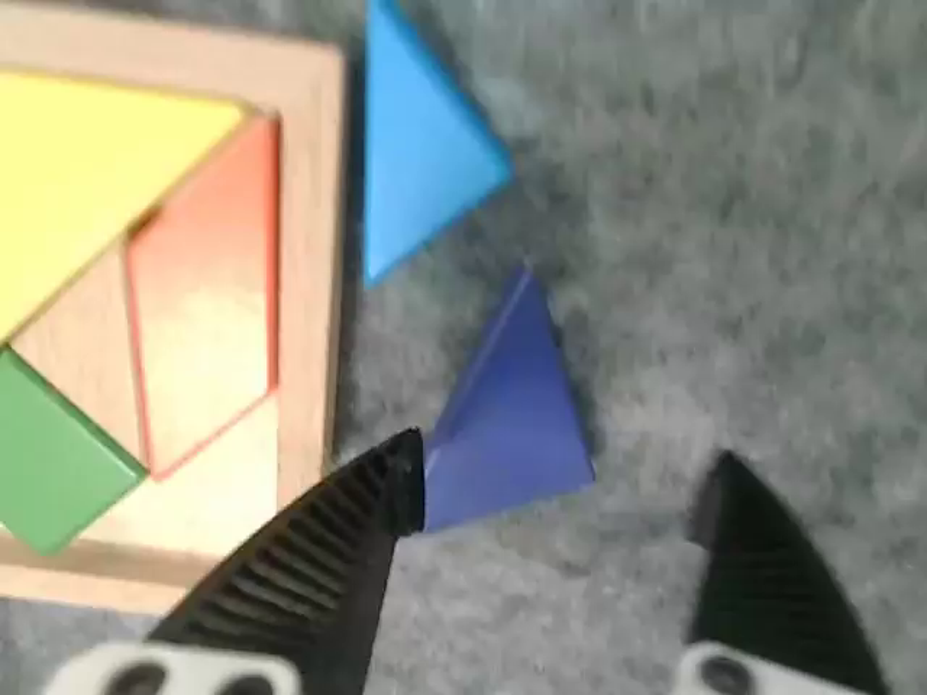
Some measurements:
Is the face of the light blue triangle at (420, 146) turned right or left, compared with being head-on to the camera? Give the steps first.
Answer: Normal (right, down, forward): x=-0.12, y=0.41, z=-0.90
Result: left
